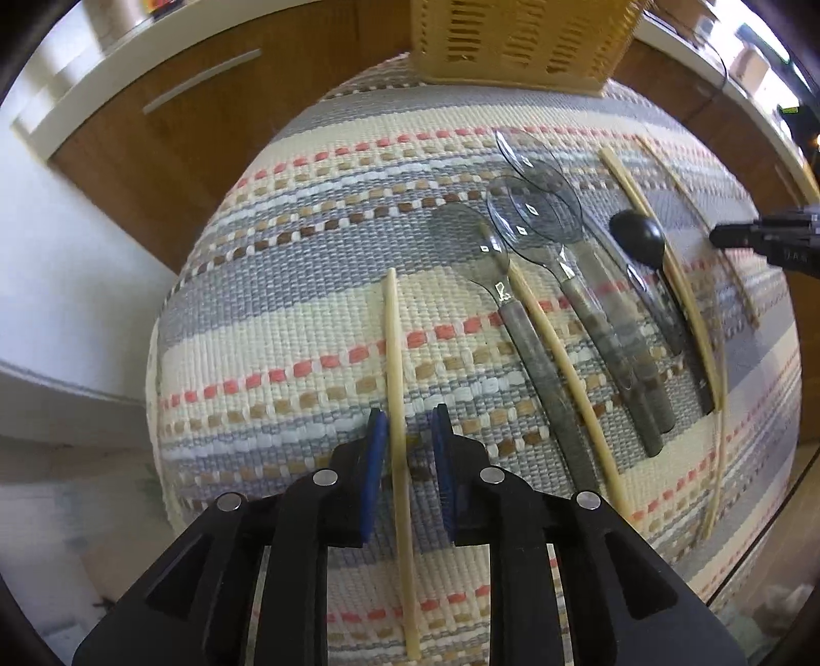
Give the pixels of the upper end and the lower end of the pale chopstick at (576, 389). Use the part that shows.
(508, 263) and (627, 521)
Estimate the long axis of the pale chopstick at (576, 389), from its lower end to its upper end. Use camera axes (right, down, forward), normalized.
(-0.44, -0.87, 0.22)
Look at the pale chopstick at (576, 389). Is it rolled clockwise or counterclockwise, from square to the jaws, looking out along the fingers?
CCW
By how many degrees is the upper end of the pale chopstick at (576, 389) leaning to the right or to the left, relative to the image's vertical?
25° left
